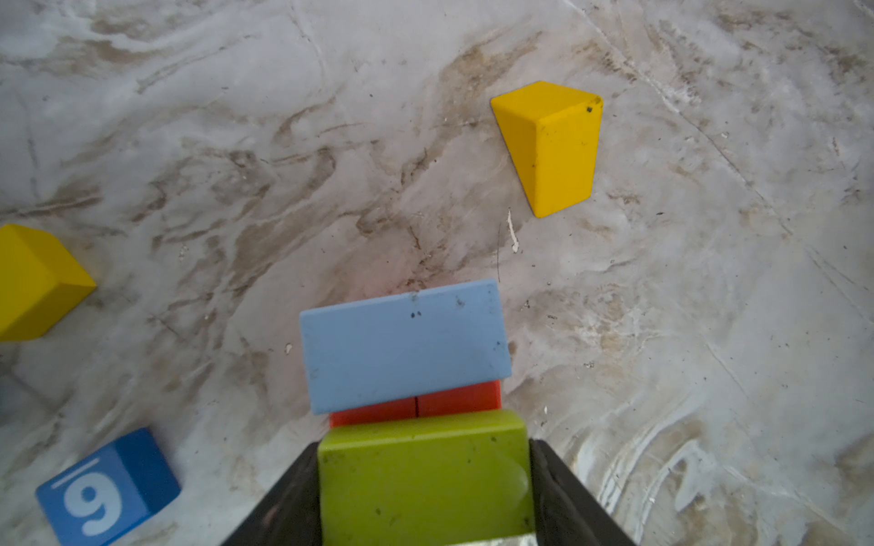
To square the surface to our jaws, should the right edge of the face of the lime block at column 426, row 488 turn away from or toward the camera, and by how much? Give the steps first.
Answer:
Normal (right, down, forward): (0.01, -0.06, -1.00)
Line between the fingertips: (1.00, 0.00, 0.03)
Result: Turn it 1 degree away from the camera.
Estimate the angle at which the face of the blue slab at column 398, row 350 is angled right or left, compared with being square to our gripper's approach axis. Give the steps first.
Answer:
Normal (right, down, forward): (0.07, -0.10, -0.99)
Fingers: (-0.03, -0.41, 0.91)
Result: 3 degrees right.
